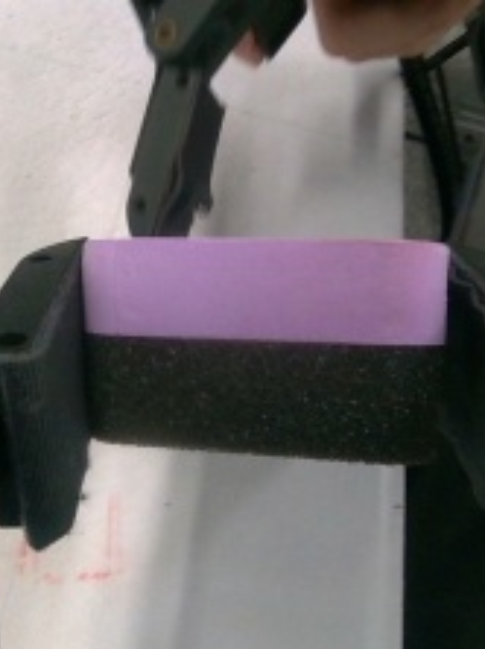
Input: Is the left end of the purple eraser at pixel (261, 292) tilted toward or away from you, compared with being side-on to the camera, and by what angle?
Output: 3 deg away from me
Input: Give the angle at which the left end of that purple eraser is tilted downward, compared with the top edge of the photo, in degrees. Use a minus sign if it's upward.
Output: -2
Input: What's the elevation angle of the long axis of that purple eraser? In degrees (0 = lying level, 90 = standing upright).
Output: 16 deg
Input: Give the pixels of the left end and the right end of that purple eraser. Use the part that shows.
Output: (82, 287) and (445, 299)
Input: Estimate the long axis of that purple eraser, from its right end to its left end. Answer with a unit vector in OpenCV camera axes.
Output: (-1.00, -0.04, 0.08)
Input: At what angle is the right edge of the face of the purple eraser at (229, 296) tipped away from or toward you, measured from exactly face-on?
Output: 7 deg toward me
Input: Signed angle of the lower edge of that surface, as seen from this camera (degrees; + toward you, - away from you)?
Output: -6
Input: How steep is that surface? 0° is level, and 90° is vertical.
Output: 44 deg
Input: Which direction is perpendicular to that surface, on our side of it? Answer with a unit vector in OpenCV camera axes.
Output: (-0.11, 0.15, -0.98)
